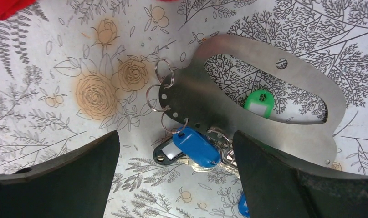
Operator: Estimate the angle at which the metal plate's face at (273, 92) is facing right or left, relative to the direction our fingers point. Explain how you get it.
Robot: Normal (right, down, forward): x=-0.07, y=0.26, z=-0.96
Fingers: x=-0.02, y=-0.76, z=0.65
Result: 7° left
